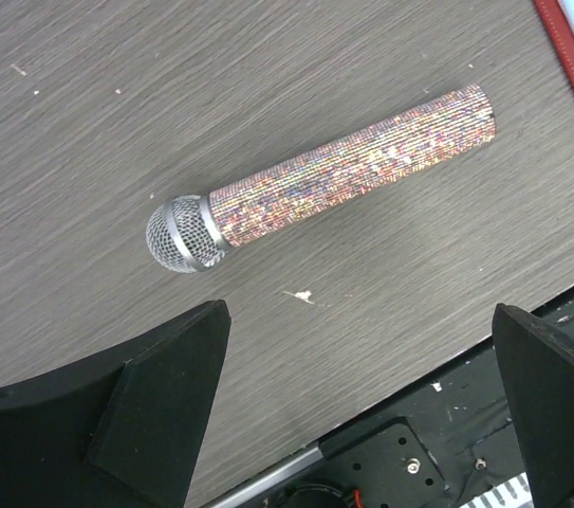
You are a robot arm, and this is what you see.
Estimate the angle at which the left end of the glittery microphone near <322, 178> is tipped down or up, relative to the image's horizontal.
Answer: down by 24°
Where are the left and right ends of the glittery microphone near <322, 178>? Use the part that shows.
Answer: <151, 252> and <490, 105>
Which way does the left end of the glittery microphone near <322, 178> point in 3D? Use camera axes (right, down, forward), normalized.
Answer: x=-0.90, y=0.40, z=0.17
